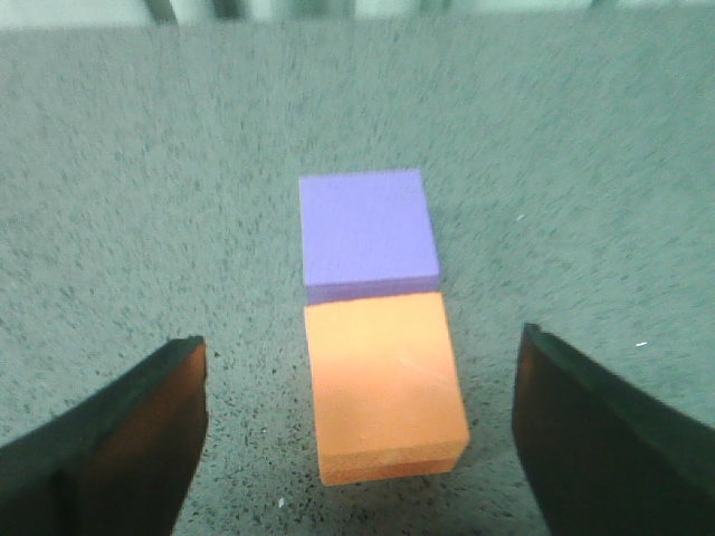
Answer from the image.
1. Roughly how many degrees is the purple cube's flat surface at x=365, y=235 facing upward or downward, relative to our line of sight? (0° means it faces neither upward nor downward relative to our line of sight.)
upward by 33 degrees
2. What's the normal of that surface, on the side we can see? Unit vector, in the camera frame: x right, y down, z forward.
[-0.01, -0.49, -0.87]
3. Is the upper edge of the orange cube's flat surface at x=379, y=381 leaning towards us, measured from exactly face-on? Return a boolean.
false
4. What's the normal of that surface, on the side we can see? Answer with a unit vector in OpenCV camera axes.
[0.00, -0.52, -0.85]
